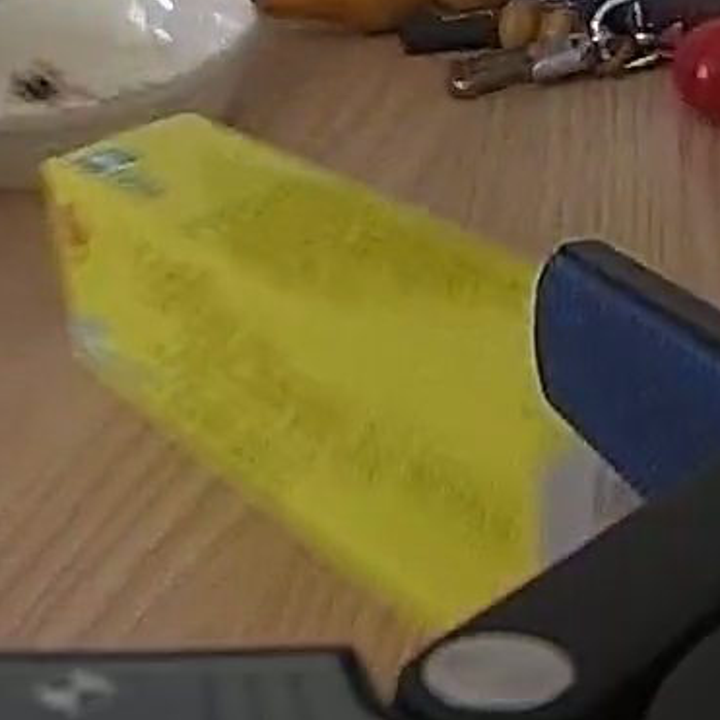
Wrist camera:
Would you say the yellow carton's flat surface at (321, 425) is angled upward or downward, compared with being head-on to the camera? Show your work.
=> Normal (right, down, forward): (-0.79, 0.35, -0.49)
Result: down
